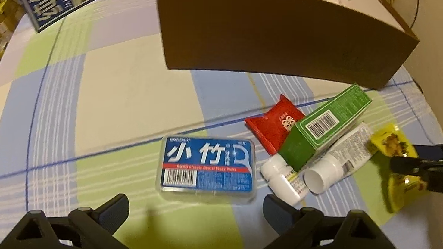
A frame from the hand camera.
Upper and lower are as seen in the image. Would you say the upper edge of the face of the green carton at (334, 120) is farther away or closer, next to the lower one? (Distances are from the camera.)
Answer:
farther away
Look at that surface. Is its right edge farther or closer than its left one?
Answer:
farther
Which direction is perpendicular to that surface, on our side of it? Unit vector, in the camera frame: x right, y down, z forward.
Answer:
x=0.07, y=-0.53, z=-0.84
